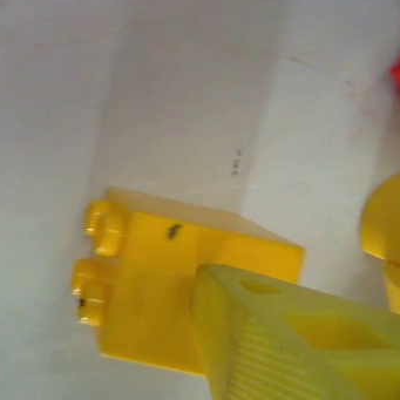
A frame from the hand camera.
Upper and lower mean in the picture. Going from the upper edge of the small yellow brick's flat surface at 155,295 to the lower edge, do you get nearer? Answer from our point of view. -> no
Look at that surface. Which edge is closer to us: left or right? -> left
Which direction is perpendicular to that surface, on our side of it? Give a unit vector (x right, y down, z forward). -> x=0.27, y=0.10, z=-0.96
